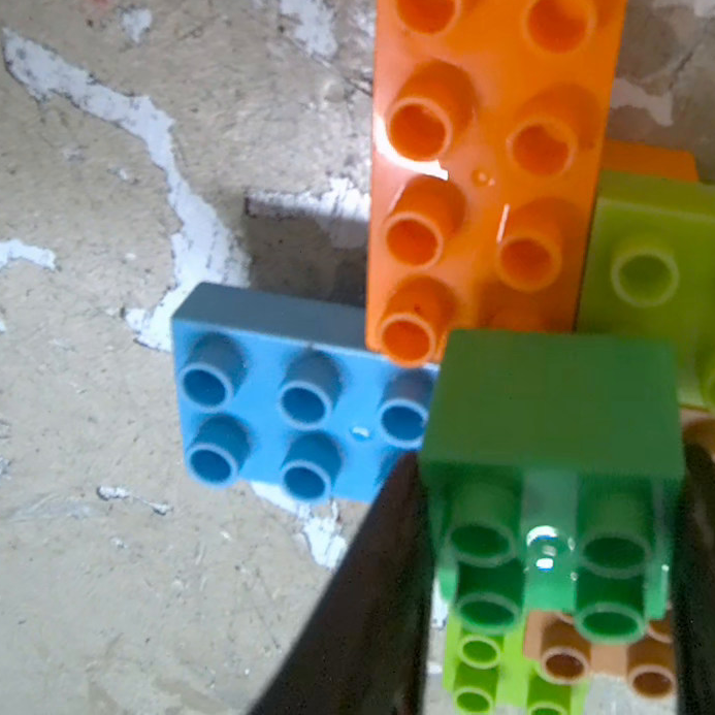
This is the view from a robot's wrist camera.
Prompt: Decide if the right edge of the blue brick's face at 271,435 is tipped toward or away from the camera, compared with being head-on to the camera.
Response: Toward the camera

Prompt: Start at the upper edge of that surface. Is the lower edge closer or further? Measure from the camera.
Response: Further

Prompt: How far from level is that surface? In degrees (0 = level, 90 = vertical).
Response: 3 degrees

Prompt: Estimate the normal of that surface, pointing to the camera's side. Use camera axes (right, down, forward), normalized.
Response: x=-0.30, y=0.62, z=-0.72

